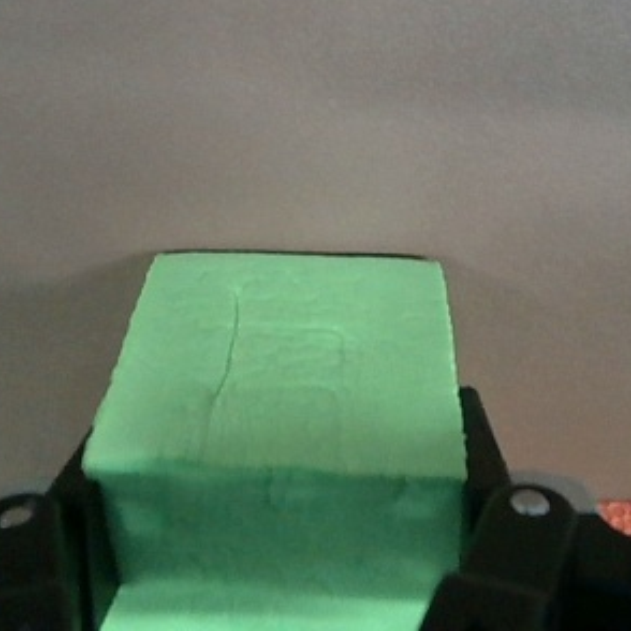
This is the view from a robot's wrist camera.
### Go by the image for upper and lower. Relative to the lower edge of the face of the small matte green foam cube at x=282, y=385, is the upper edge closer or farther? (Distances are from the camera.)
farther

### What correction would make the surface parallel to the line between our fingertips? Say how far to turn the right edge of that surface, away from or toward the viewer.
turn it toward the viewer by 4 degrees

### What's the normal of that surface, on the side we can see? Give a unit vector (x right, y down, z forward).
(0.04, -0.81, -0.58)

